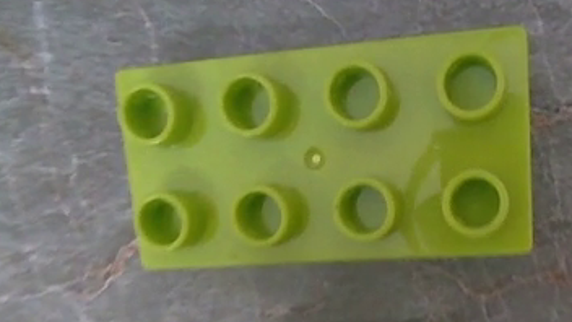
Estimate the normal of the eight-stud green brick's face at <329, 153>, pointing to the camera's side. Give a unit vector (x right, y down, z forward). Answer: (-0.36, -0.02, -0.93)
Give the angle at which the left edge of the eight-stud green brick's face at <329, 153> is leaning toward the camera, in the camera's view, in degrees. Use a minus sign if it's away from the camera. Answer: -17
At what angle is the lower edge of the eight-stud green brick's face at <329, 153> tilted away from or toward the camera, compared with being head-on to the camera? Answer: Toward the camera by 2 deg
